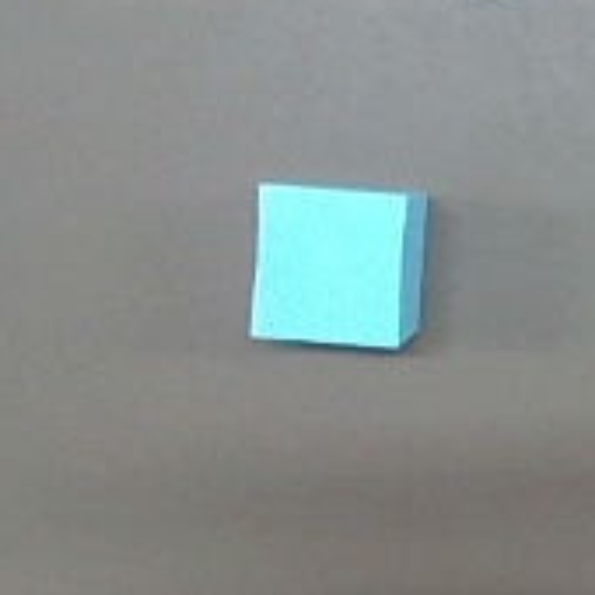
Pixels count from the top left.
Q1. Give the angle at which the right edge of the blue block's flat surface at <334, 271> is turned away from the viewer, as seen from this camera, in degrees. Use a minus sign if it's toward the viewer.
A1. -11

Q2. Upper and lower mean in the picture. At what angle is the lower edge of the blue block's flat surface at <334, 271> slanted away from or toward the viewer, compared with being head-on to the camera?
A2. away from the viewer by 3°

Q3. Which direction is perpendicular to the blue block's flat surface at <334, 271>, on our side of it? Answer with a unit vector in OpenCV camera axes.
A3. x=-0.22, y=0.07, z=-0.97

